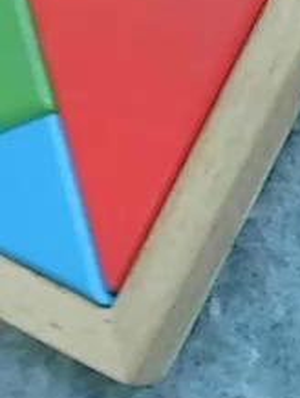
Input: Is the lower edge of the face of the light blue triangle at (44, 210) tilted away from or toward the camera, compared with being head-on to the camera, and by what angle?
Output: Toward by 6 degrees.
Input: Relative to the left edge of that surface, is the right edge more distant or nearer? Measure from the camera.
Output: Nearer.
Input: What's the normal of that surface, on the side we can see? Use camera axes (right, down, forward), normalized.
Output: (-0.54, -0.10, -0.84)
